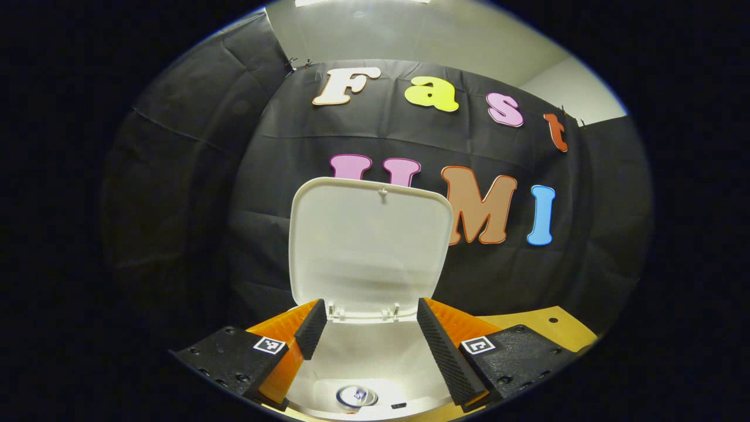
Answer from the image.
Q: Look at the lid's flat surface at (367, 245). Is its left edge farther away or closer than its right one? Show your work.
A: Normal (right, down, forward): [0.19, 0.16, -0.97]
Result: Closer.
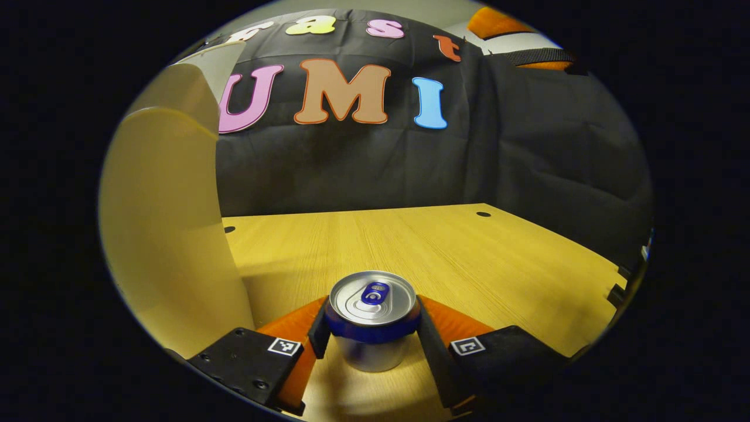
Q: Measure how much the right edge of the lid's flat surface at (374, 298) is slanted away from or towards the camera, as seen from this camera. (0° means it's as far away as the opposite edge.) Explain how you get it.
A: Normal (right, down, forward): [0.00, -0.88, -0.48]
Result: 0 deg.
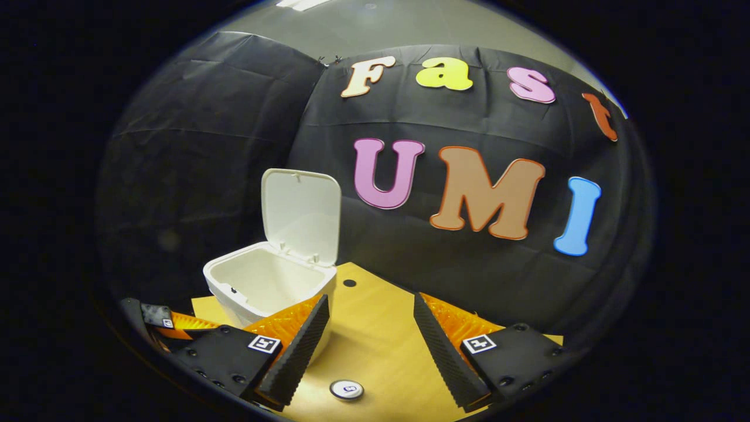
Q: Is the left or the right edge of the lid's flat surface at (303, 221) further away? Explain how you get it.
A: Normal (right, down, forward): [-0.32, 0.17, -0.93]
Result: Left.
